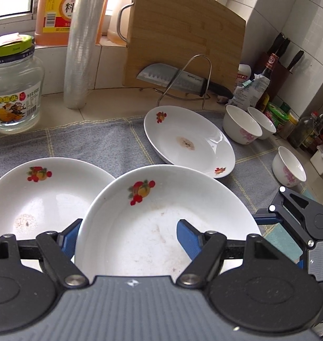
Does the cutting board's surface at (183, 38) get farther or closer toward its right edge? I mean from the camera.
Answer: farther
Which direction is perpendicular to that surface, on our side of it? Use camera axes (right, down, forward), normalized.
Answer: [0.57, 0.53, -0.63]
